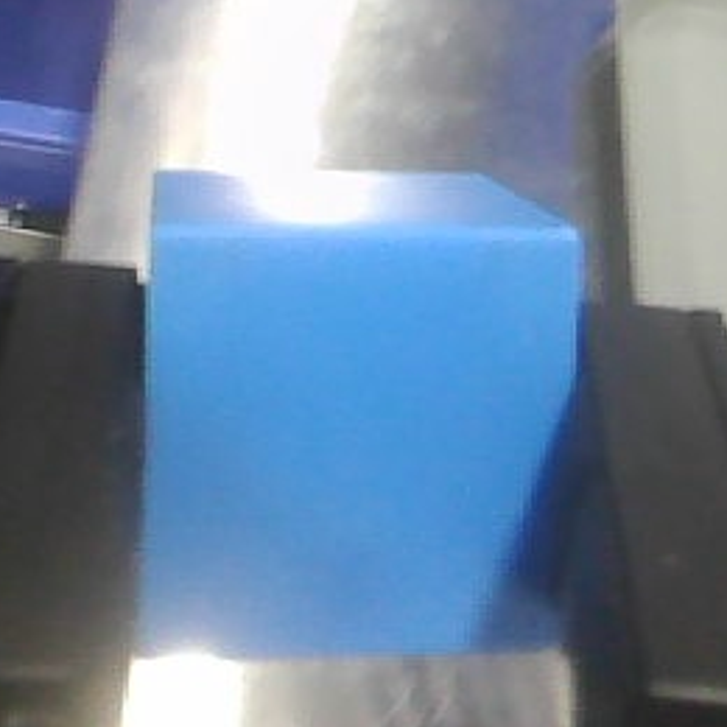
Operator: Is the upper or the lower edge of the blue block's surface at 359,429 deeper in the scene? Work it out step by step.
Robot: Normal (right, down, forward): [0.11, 0.40, -0.91]
Result: The lower edge
